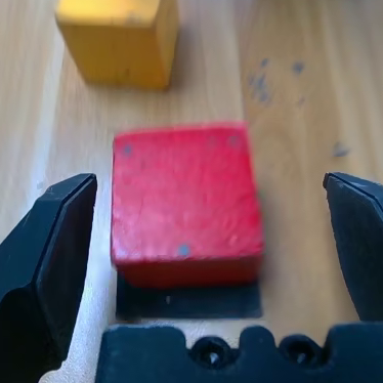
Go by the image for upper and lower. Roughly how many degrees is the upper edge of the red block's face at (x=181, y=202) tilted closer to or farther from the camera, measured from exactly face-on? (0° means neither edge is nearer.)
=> 21° farther from the camera
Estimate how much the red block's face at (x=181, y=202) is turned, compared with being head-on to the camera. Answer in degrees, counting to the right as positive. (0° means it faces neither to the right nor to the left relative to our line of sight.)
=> -3
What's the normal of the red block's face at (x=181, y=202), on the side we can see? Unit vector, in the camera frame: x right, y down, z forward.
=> (-0.03, -0.38, -0.92)
